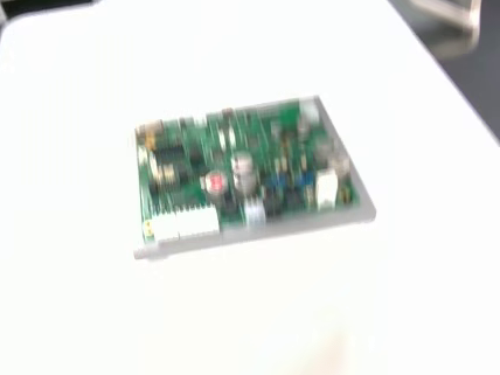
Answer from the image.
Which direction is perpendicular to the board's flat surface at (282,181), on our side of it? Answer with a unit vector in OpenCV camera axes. [0.00, -0.71, -0.70]
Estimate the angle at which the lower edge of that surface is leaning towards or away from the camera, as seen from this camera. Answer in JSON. {"direction": "towards", "degrees": 46}
